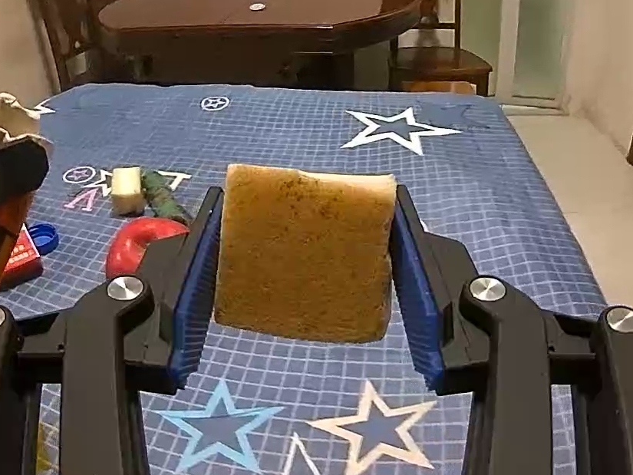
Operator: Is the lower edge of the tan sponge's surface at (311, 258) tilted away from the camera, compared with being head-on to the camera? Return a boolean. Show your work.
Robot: Normal (right, down, forward): (-0.01, 0.14, -0.99)
Result: true
